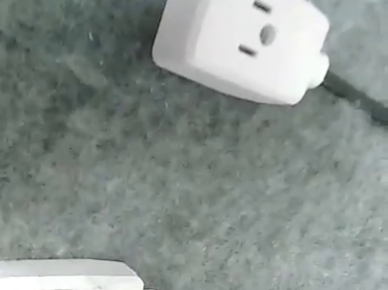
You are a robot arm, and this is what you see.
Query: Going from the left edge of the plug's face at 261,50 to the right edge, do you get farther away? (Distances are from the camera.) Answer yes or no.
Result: yes
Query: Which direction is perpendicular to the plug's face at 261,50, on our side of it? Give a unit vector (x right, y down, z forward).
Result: (0.59, 0.16, -0.79)
